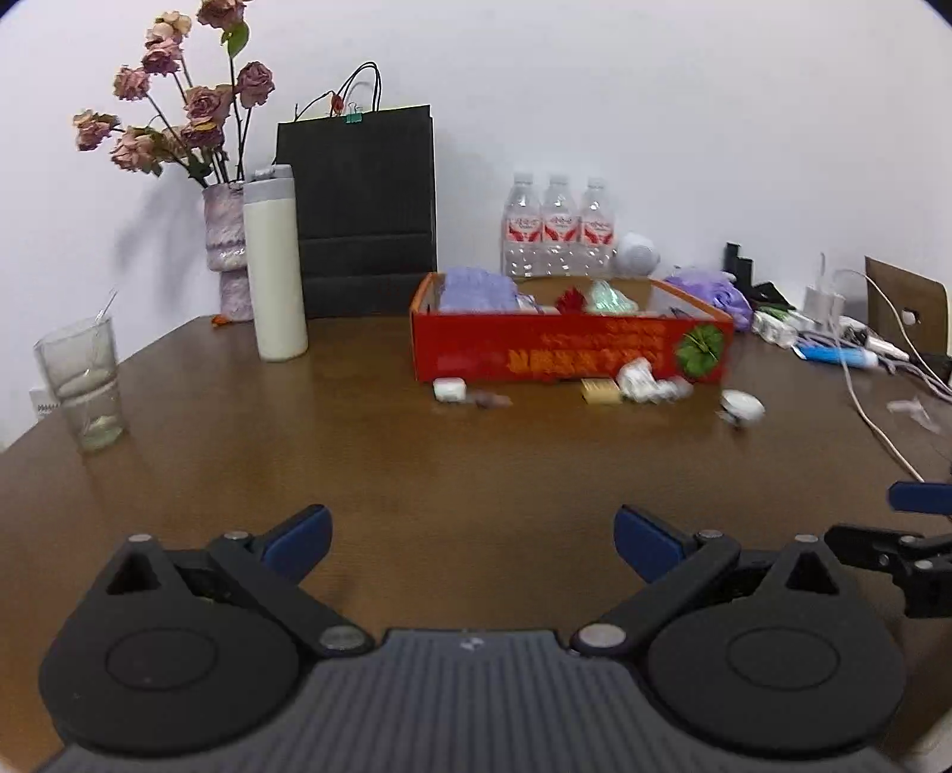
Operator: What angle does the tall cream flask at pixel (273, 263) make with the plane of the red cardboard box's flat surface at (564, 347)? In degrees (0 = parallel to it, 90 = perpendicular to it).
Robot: 1°.
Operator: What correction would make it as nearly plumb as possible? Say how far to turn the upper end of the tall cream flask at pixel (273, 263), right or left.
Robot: Turn it left by 1°.
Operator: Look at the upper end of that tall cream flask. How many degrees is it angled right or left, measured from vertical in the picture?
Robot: Left by 4°.
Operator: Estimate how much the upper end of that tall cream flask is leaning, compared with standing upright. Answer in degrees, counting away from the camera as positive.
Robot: 0
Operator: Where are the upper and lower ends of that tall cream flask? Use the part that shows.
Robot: (269, 165) and (283, 360)
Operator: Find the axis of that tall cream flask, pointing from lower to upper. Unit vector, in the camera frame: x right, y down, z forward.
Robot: (0.02, -0.92, -0.40)
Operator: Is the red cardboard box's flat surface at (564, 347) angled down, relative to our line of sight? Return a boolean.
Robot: True
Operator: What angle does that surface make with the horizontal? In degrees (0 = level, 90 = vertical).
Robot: 89°.
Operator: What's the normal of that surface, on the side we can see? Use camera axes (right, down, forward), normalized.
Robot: (0.03, 0.42, -0.91)
